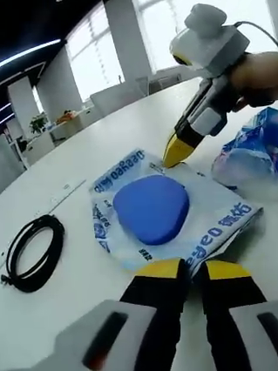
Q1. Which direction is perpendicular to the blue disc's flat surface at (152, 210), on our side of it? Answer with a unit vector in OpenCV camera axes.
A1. [-0.45, -0.72, -0.53]

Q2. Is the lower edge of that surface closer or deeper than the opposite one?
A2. Closer

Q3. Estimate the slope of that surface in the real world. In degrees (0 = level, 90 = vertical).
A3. 5°

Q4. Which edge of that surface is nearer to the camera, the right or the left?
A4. Right

